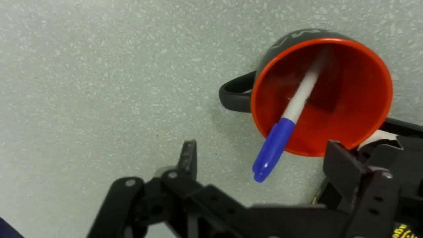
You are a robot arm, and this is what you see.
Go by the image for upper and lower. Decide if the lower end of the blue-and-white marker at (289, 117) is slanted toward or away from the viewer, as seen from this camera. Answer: toward the viewer
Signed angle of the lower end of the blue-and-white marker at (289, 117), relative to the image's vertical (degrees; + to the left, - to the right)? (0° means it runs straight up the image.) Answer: 28
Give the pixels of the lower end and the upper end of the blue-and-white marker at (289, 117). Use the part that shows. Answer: (256, 181) and (326, 47)
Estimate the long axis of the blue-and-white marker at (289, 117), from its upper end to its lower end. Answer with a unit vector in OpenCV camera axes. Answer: x=-0.52, y=0.77, z=-0.37
